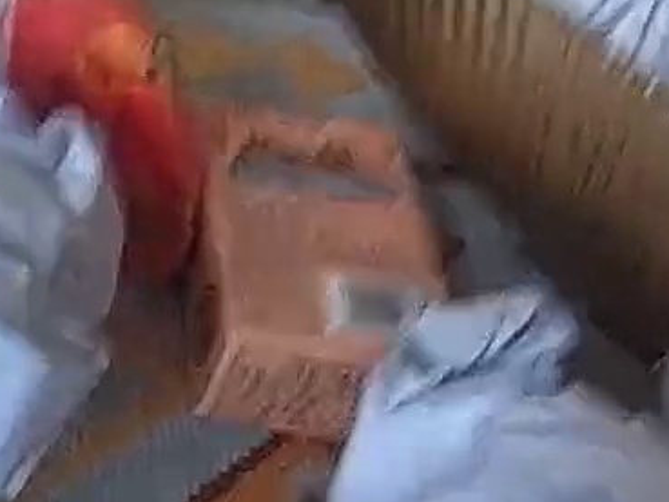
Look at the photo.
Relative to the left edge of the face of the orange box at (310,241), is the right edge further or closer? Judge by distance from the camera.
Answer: Further
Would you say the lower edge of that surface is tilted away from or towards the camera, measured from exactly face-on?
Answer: Towards
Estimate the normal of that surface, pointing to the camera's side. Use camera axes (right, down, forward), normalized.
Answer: (0.32, -0.70, -0.63)
